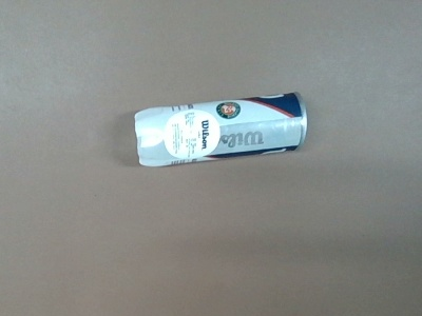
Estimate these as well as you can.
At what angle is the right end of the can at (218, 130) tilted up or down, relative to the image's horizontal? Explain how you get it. Ends: right (306, 121); left (136, 139)
Result: Up by 6 degrees.
